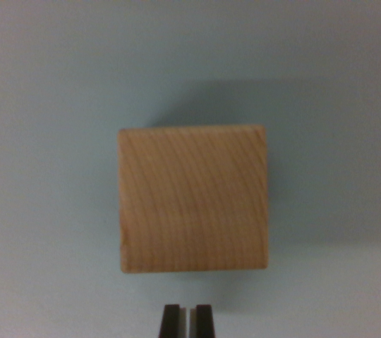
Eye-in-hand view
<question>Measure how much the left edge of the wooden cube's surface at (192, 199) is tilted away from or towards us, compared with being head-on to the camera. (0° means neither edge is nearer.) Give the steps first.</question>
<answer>Normal (right, down, forward): x=0.03, y=0.01, z=-1.00
Result: 2 degrees towards.</answer>
